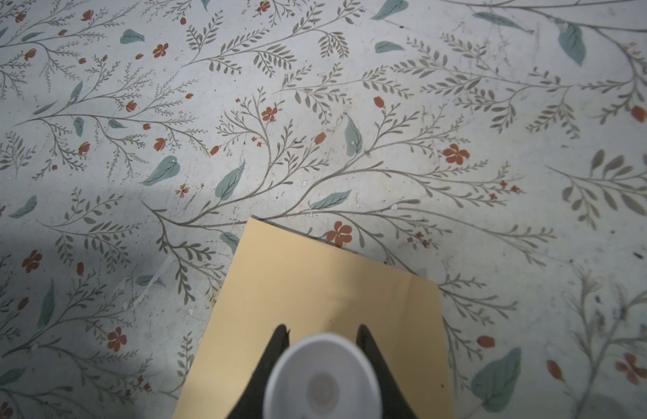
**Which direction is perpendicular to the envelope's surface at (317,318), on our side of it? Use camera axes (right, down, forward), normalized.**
(-0.17, -0.28, -0.95)

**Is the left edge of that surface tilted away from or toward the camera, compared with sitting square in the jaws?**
away from the camera

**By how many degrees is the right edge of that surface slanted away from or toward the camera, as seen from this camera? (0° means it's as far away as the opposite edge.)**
11° toward the camera

